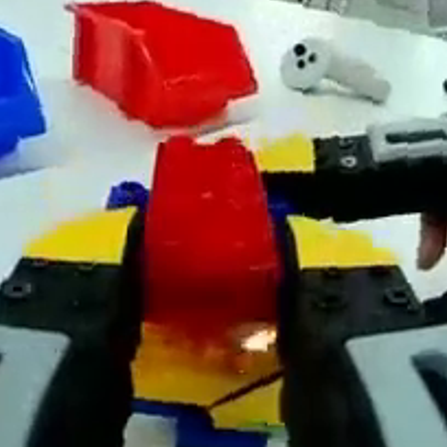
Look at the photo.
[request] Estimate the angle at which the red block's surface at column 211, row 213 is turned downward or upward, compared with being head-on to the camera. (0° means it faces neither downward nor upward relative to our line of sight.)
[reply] Up by 53 degrees.
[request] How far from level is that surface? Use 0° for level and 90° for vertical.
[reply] 11 degrees.
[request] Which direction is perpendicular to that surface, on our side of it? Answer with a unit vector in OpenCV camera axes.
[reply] (-0.05, -0.78, -0.62)
